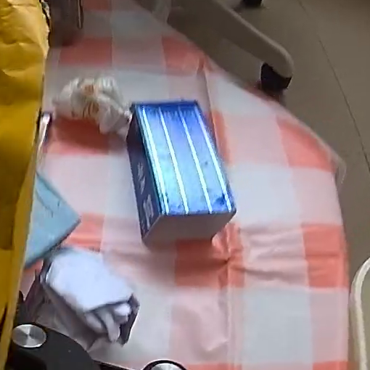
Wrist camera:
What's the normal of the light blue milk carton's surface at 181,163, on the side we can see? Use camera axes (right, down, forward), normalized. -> (0.17, -0.60, -0.78)
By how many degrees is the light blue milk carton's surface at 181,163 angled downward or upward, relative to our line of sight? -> up by 40 deg
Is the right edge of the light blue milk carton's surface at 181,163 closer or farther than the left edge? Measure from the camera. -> farther
